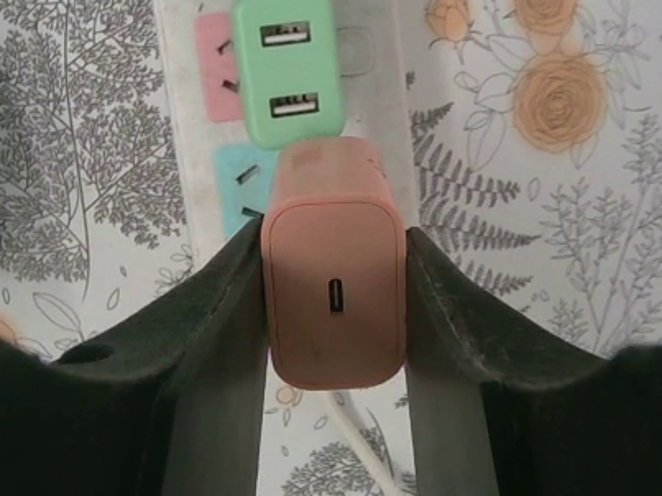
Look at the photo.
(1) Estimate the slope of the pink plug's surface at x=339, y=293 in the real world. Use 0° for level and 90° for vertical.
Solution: 7 degrees
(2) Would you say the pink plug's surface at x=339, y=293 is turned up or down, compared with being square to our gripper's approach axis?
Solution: up
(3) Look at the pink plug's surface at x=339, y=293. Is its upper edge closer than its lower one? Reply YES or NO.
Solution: YES
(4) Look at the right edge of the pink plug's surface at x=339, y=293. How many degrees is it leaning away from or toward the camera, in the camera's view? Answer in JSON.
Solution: {"direction": "away", "degrees": 4}
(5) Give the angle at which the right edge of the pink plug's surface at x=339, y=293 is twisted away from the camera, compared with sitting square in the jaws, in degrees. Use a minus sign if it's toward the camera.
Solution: 4
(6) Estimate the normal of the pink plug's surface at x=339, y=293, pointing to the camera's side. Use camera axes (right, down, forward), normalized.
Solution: x=0.05, y=0.34, z=-0.94
